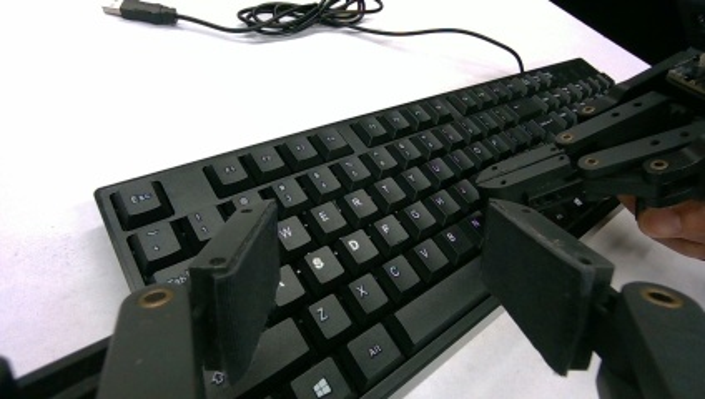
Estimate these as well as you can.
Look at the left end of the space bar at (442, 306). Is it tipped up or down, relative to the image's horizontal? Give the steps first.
Ends: left (397, 341); right (487, 271)
Result: Down
